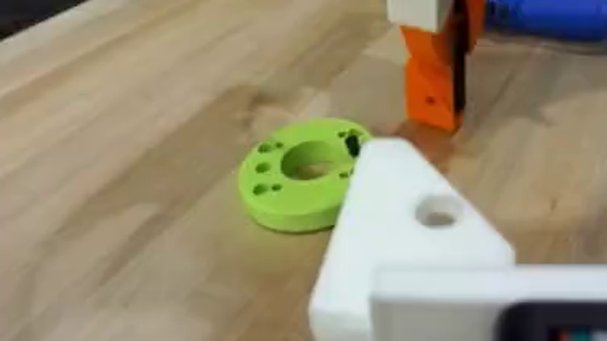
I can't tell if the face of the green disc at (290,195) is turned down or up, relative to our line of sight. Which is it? Up.
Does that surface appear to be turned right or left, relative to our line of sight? Left.
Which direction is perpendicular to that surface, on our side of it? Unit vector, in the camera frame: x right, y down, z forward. (-0.20, -0.72, -0.66)
